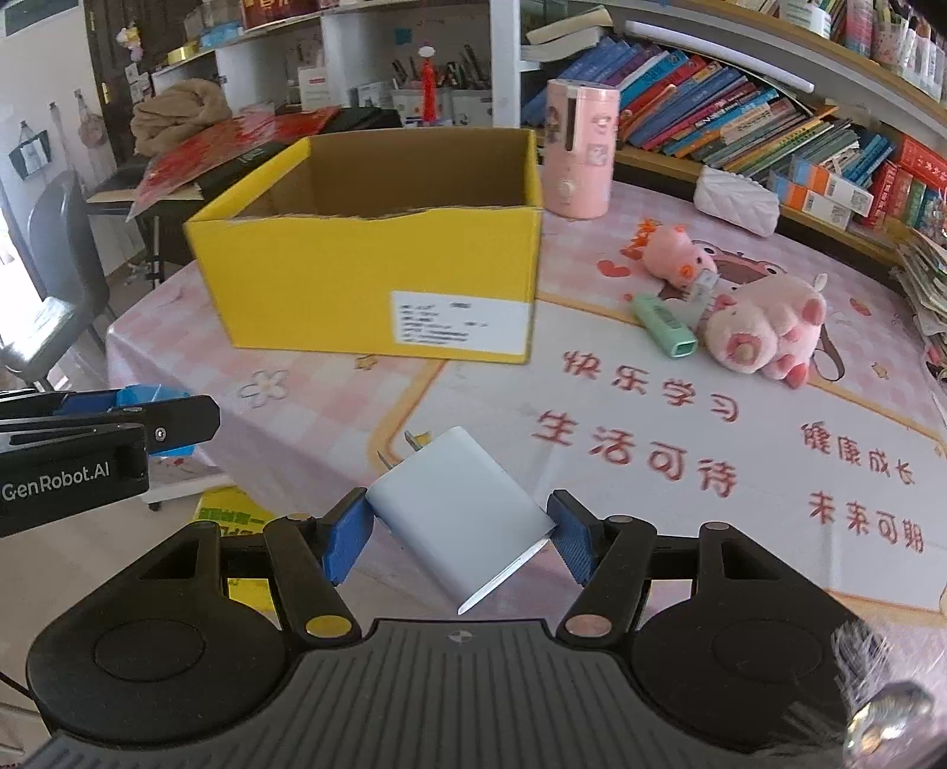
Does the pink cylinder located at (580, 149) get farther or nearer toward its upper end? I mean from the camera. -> nearer
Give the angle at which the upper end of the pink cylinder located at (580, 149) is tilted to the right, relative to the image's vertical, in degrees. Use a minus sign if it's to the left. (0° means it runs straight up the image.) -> 3
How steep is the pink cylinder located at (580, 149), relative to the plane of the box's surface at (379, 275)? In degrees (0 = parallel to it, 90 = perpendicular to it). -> 2 degrees
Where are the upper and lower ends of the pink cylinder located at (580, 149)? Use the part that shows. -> (582, 81) and (576, 218)
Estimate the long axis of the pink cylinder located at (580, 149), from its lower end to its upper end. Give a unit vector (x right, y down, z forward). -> x=-0.04, y=-0.72, z=-0.70
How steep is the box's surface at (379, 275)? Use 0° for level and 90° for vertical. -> 89 degrees
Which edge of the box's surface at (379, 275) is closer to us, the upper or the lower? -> the upper edge
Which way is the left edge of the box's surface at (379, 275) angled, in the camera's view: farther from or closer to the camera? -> farther from the camera
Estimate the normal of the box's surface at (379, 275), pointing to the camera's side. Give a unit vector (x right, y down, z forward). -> x=-0.10, y=0.72, z=-0.69
